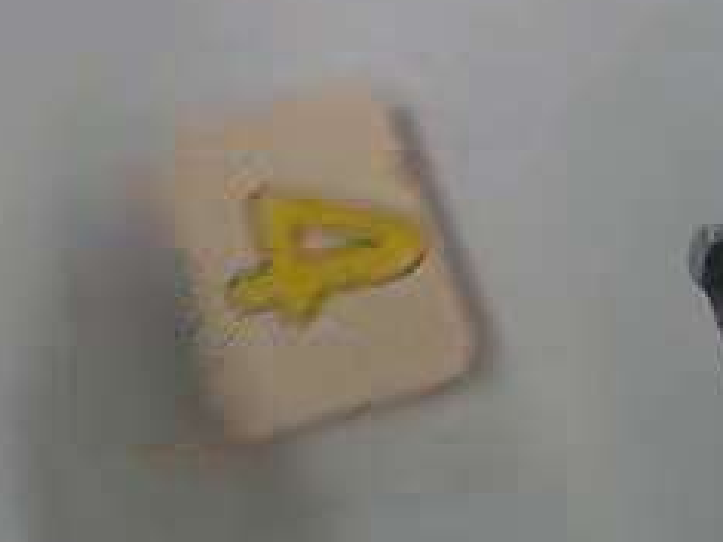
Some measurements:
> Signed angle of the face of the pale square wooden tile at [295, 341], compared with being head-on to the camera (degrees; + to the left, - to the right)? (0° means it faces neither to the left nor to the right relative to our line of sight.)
-2
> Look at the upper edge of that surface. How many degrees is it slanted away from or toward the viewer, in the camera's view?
22 degrees away
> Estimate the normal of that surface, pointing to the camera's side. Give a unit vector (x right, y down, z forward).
[0.08, -0.42, -0.90]
